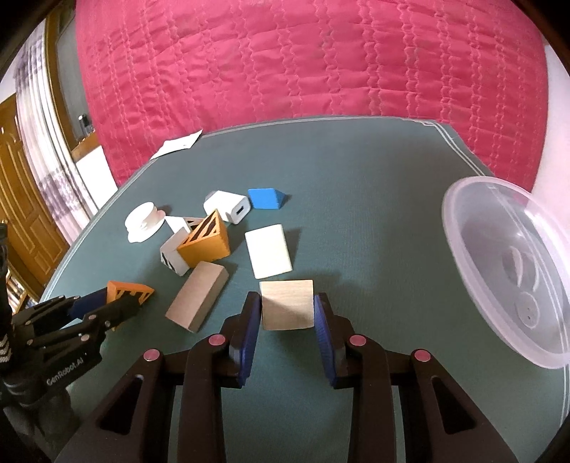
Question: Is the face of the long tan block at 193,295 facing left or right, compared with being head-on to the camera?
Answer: Left.

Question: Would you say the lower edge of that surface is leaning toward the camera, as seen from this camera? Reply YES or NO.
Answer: YES

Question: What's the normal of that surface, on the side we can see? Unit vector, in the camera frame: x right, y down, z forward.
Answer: (-0.17, -0.70, -0.70)

